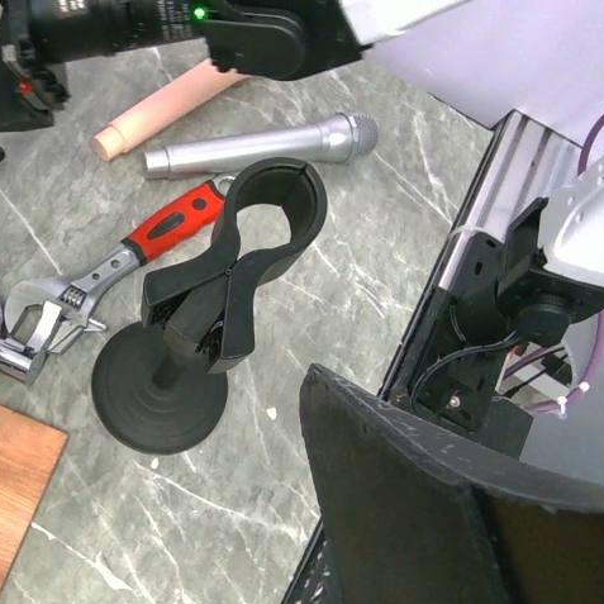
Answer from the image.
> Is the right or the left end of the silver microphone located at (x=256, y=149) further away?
right
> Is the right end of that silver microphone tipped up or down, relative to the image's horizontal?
up
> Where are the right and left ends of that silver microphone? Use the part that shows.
(x=378, y=131) and (x=144, y=167)
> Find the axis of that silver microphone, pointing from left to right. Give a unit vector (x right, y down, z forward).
[0.89, -0.20, 0.41]
